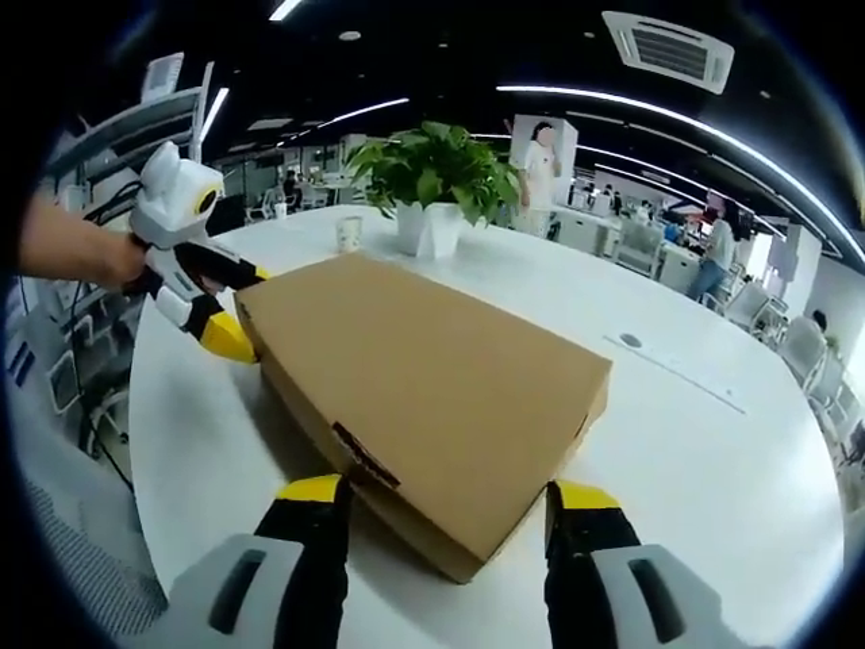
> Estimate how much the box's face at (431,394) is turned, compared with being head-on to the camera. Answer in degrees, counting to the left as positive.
-1
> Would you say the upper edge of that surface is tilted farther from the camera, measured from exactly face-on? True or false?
True
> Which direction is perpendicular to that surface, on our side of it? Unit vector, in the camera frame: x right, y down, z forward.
[0.02, -0.84, -0.54]
